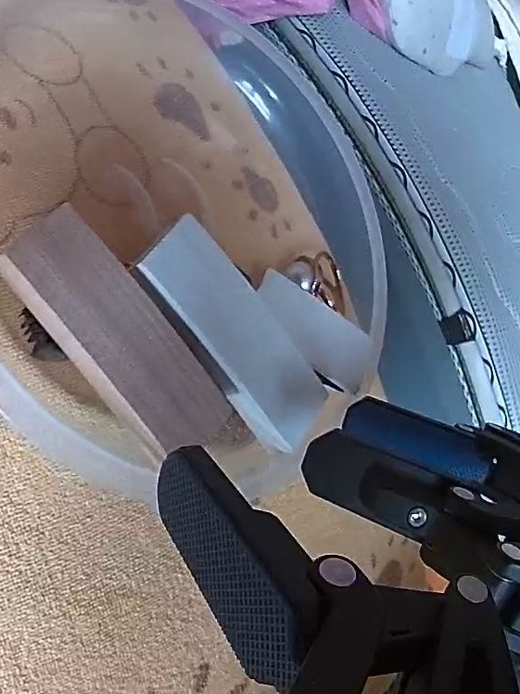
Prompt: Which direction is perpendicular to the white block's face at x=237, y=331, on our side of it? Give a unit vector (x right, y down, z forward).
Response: (0.63, -0.15, -0.76)

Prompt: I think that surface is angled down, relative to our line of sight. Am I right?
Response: no

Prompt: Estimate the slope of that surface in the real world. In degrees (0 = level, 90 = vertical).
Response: 4°

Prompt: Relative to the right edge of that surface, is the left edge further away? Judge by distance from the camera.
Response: no

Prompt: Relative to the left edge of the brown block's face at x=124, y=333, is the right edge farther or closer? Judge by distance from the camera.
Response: farther

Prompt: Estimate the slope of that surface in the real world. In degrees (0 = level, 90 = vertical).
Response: 4°

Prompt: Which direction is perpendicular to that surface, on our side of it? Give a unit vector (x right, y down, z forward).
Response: (0.62, -0.18, -0.77)

